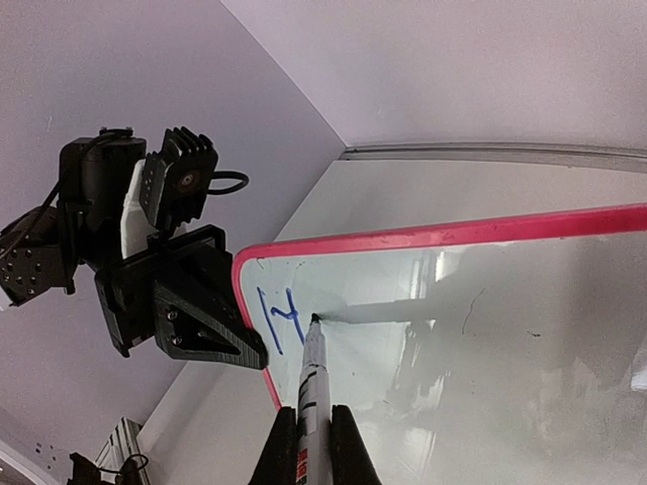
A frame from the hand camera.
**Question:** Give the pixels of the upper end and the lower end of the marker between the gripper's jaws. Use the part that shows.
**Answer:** (315,314) and (313,484)

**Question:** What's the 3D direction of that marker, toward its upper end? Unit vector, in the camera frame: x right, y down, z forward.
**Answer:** (-0.02, -0.25, 0.97)

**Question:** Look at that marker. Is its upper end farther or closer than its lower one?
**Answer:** farther

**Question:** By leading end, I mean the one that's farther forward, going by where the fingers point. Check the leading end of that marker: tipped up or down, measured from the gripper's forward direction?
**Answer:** down

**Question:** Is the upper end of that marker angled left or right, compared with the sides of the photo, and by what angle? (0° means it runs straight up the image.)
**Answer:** 0 deg

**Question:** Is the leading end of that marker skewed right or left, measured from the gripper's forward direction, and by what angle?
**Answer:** 0 deg

